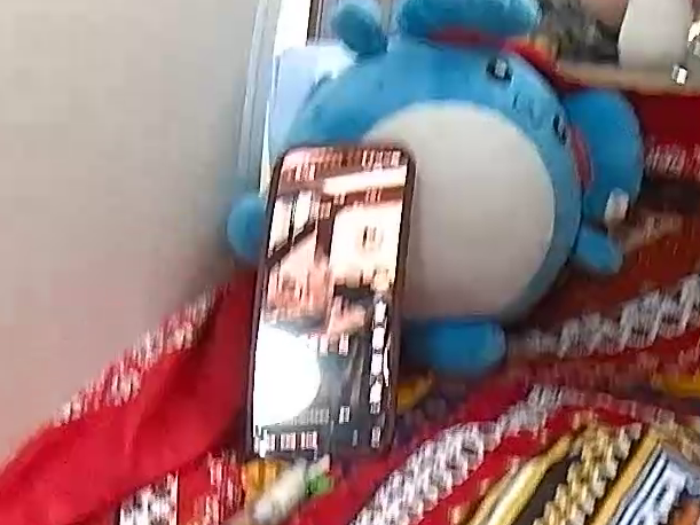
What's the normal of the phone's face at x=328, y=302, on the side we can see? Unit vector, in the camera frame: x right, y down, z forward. [-0.10, -0.31, -0.94]
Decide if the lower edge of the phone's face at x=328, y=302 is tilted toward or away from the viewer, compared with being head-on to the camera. Toward
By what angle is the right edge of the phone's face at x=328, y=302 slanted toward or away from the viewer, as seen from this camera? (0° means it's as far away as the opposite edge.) 8 deg toward
